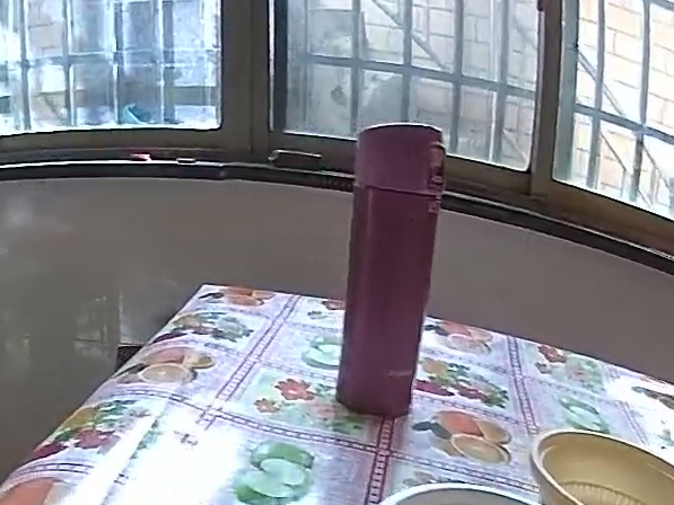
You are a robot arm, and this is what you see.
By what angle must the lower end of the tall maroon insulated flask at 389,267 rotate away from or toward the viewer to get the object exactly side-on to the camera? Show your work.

Ends: lower 370,414; upper 400,121
Axis, upper to lower (right, down, forward): [-0.10, 0.98, 0.17]
Result: Turn it 11° toward the viewer.

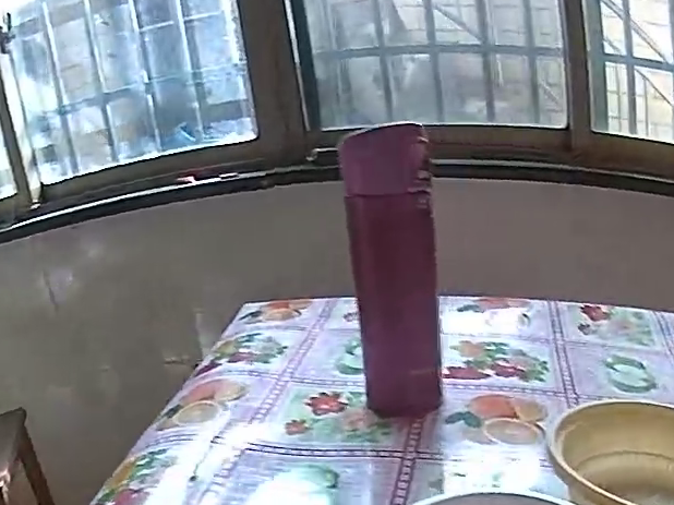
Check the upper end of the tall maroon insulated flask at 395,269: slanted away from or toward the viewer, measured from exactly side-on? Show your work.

Ends: upper 380,124; lower 405,416
Axis, lower to upper (right, down, forward): [-0.10, -0.97, -0.23]
Result: Toward the viewer.

